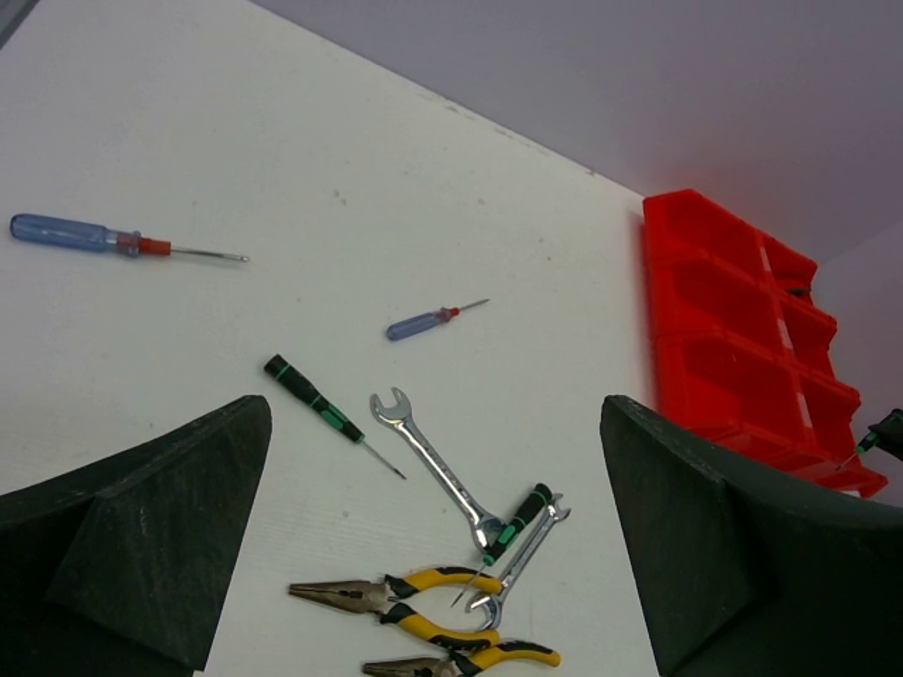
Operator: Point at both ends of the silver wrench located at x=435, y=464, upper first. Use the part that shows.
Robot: x=378, y=390 and x=495, y=541
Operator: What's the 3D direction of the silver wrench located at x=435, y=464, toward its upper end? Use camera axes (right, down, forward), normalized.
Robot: x=-0.62, y=-0.78, z=0.07
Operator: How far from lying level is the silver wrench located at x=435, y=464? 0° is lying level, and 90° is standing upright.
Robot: 0°.
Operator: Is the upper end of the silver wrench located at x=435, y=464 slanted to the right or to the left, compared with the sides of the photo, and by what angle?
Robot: 38° to the left.
